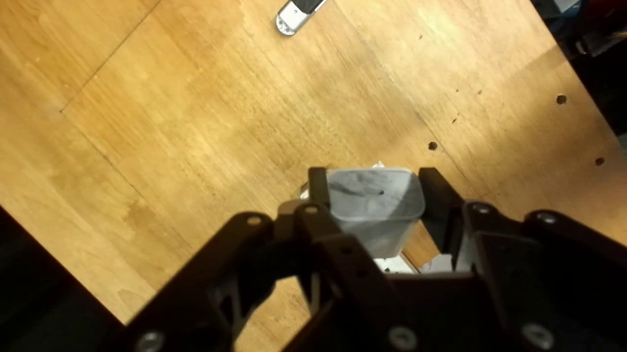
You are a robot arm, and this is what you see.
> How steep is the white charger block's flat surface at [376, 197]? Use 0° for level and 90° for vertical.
41 degrees
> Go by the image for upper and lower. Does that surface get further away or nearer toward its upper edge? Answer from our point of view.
further away
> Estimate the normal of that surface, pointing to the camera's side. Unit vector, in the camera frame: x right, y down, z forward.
(0.01, -0.45, -0.89)
